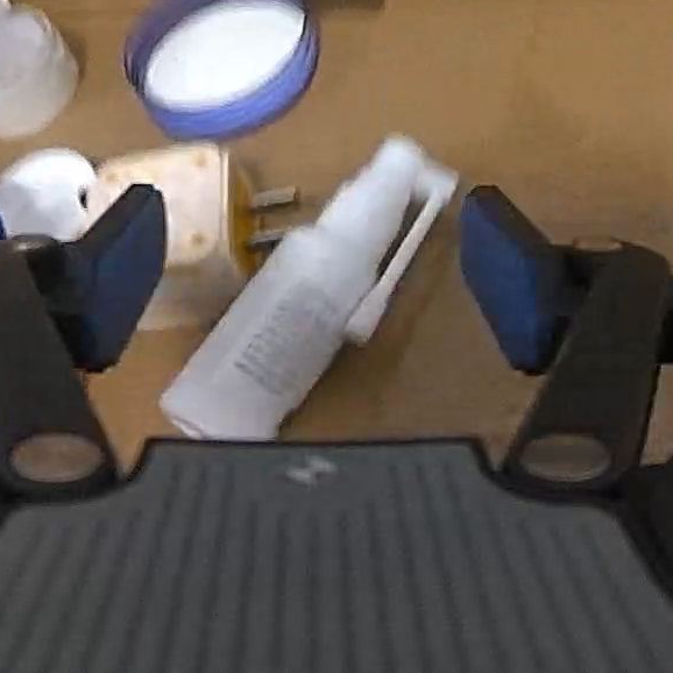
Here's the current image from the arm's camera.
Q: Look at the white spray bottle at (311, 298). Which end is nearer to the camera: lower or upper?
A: lower
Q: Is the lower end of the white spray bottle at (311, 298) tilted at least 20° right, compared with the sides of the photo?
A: nope
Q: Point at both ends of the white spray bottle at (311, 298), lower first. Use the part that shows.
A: (193, 443) and (424, 150)
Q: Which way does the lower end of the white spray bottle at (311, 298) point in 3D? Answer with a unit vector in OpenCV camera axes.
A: (-0.56, 0.76, -0.33)
